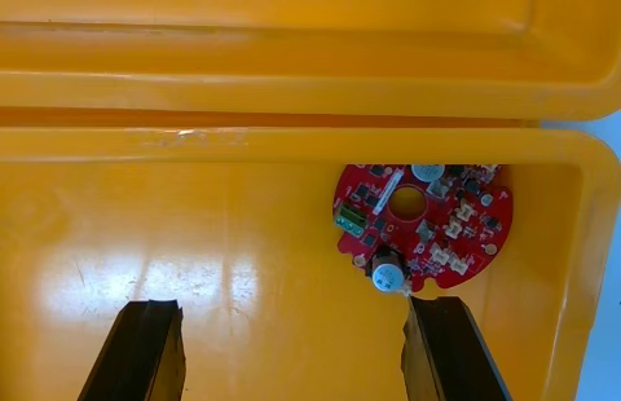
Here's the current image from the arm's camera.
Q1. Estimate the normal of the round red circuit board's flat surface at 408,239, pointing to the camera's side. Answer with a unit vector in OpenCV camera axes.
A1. x=-0.13, y=0.40, z=-0.91

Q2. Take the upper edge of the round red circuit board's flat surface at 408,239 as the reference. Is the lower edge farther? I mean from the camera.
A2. Yep.

